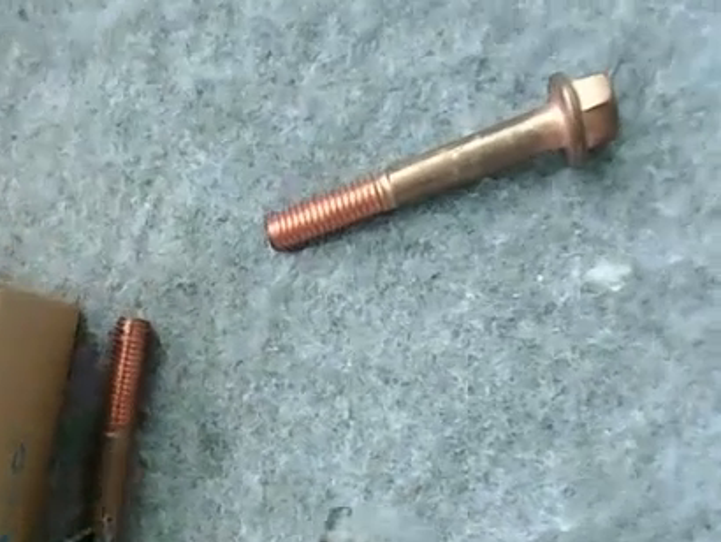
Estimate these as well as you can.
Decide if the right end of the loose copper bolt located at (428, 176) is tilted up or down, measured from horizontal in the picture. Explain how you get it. Ends: right (618, 105); left (267, 237)
Result: Up.
